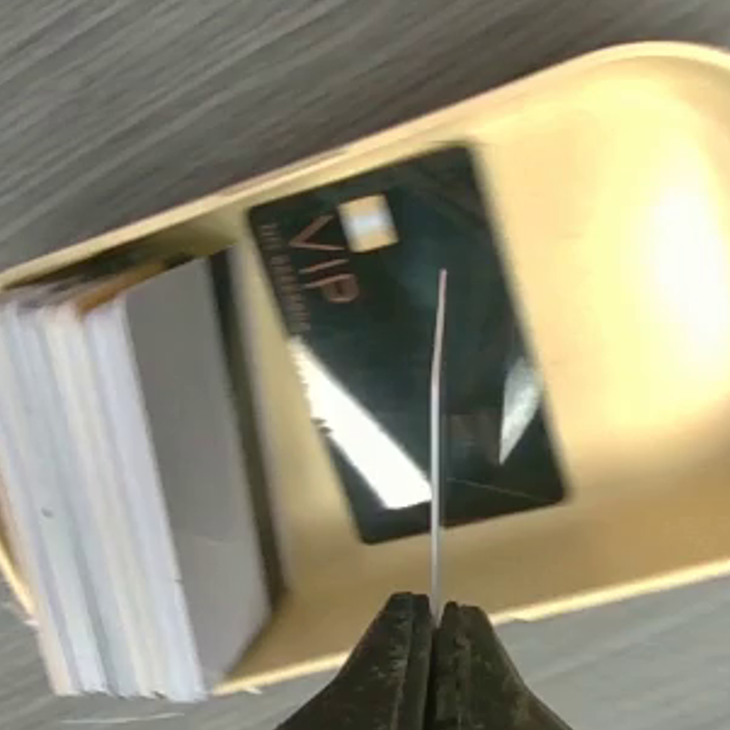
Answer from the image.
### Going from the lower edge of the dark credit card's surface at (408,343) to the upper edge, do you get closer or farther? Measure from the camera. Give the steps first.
Normal (right, down, forward): x=-0.19, y=0.29, z=-0.94
Result: Closer.

